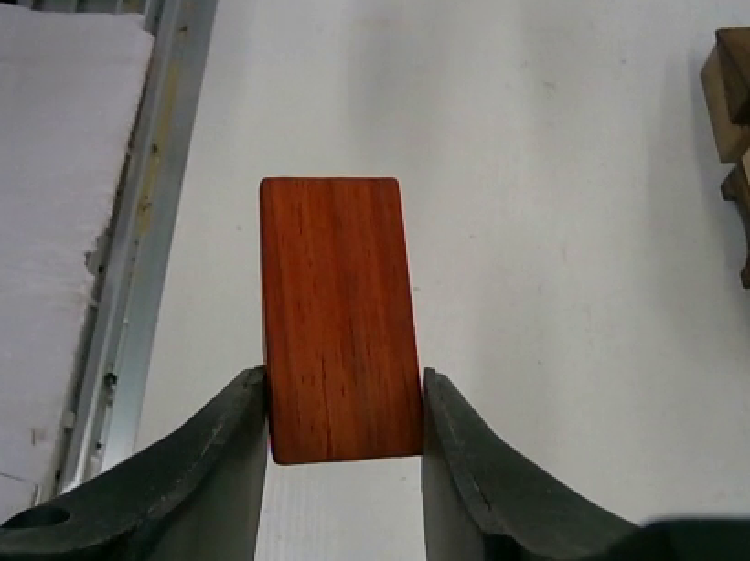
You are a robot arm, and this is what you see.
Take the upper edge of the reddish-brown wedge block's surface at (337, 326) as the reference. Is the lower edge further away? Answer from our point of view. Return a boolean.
false
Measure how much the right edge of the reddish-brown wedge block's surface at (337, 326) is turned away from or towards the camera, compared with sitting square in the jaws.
9° away from the camera
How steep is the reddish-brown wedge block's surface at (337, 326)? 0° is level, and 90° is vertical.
14°
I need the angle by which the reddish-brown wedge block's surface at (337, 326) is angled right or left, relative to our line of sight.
6° right
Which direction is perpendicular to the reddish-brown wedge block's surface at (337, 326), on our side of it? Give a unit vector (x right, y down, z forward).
[0.16, -0.35, -0.92]
